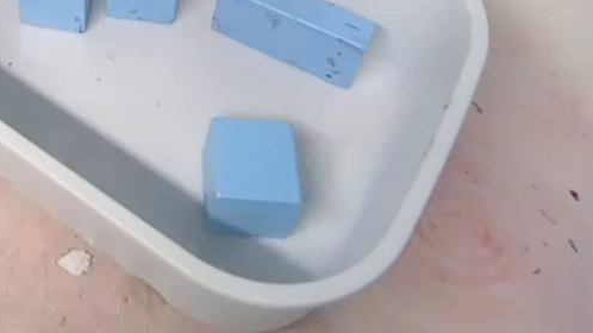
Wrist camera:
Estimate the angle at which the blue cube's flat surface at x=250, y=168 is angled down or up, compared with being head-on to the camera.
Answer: Up by 29°
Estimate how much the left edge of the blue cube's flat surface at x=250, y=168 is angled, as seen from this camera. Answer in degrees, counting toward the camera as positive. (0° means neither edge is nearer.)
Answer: 9
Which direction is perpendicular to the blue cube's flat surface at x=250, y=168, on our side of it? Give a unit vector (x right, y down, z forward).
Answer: [0.18, -0.49, -0.85]
